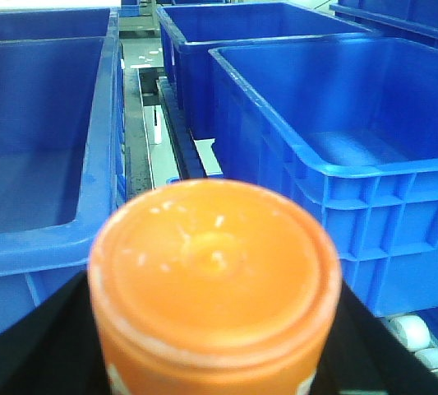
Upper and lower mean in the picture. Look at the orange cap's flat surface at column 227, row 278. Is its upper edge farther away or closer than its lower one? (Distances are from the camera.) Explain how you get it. Normal (right, down, forward): (0.06, -0.71, -0.71)
Result: Farther away
